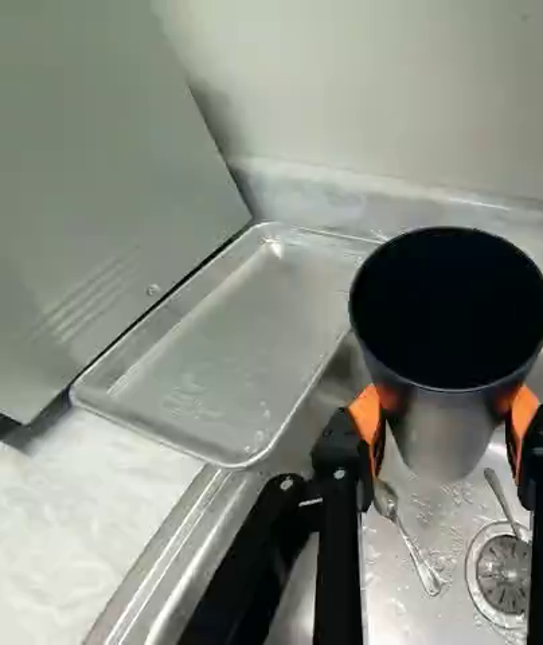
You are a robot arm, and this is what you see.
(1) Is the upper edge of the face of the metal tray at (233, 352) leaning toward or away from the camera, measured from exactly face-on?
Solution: Away
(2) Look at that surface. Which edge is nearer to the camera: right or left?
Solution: Right
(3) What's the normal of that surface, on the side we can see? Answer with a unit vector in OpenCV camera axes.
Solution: x=-0.36, y=-0.66, z=-0.66
